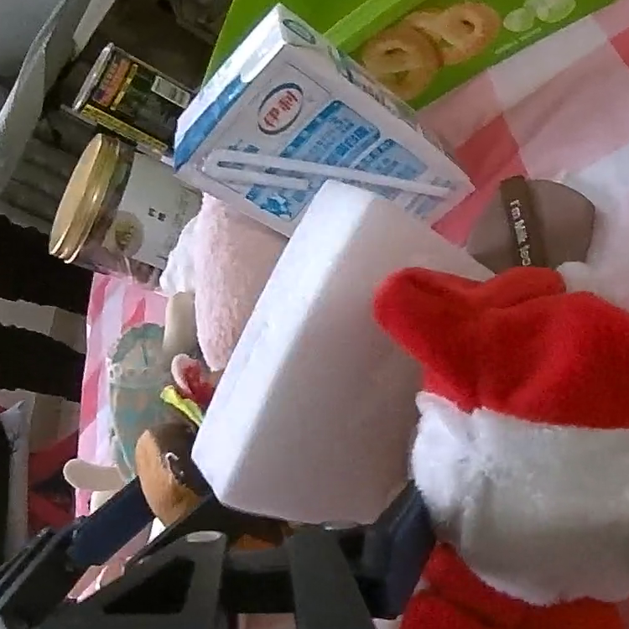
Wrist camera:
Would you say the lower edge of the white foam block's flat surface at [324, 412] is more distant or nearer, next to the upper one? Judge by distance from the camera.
more distant
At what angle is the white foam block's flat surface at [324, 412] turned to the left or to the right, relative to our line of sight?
13° right
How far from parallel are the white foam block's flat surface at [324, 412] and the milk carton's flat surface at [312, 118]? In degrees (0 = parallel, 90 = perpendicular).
36°
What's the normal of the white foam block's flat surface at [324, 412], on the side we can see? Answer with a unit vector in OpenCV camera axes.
[0.20, 0.17, -0.96]
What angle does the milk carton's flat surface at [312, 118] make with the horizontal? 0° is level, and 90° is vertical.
90°
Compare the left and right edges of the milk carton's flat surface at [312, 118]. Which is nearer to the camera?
left
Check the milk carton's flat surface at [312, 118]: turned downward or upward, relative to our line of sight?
down
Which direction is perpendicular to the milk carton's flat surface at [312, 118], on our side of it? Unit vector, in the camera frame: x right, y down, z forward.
[0.18, 0.72, -0.67]
